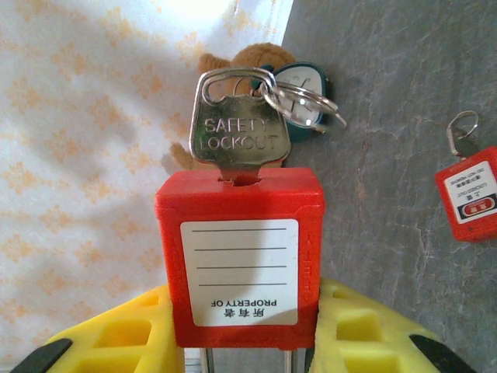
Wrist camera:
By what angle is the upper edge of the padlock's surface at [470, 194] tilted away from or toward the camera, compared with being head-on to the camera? 8° away
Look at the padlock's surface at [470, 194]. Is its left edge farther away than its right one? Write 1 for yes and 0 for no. 1
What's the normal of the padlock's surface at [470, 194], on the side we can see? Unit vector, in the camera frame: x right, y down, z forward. x=-0.93, y=-0.13, z=-0.34
